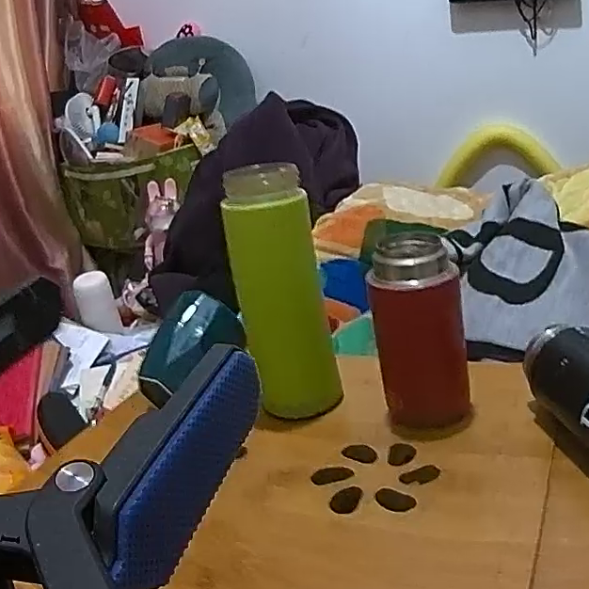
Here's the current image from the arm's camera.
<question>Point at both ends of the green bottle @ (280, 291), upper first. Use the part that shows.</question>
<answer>(259, 164) and (307, 417)</answer>
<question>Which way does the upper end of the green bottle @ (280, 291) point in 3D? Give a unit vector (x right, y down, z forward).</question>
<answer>[-0.17, -0.93, -0.32]</answer>
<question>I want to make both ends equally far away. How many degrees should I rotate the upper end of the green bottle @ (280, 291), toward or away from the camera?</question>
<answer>Turn it 19 deg away from the camera</answer>
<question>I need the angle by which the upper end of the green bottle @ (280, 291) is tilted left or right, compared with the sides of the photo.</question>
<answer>11 deg left</answer>
